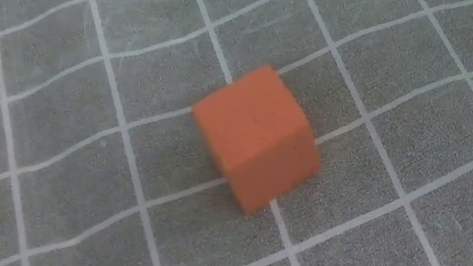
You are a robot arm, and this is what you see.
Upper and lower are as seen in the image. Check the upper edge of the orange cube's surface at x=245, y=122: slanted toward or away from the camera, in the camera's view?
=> away
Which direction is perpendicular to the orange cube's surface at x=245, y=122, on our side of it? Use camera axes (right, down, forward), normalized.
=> [-0.16, -0.51, -0.85]
